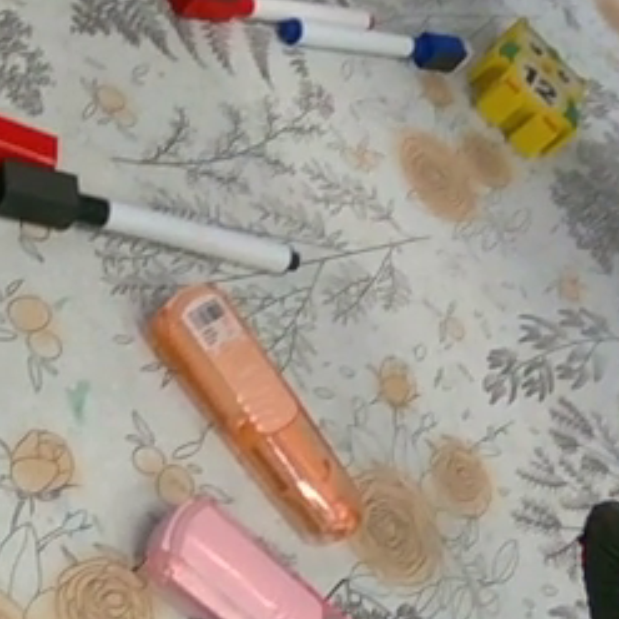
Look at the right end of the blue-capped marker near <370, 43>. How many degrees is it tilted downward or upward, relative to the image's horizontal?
8 degrees downward
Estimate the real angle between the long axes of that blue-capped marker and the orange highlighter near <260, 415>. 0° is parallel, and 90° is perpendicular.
69 degrees
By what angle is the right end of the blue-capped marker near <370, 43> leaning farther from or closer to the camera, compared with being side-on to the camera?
45 degrees farther from the camera
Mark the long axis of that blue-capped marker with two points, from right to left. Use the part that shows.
<465, 56> and <275, 29>
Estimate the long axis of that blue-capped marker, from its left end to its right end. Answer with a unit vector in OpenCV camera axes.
(0.74, -0.06, 0.67)
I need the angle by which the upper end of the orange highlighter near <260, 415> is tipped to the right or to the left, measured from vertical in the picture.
35 degrees to the left
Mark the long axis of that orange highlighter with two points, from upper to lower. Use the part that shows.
<176, 294> and <345, 537>
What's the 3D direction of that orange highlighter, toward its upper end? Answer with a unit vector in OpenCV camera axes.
(-0.57, -0.82, 0.02)
